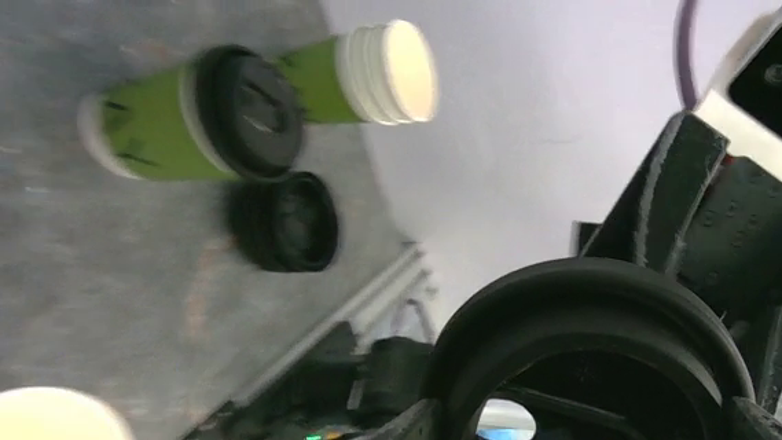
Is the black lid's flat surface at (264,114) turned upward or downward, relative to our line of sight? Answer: upward
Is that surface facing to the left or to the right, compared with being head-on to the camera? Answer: to the right
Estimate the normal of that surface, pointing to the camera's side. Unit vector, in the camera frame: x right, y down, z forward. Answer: (0.86, -0.12, -0.49)
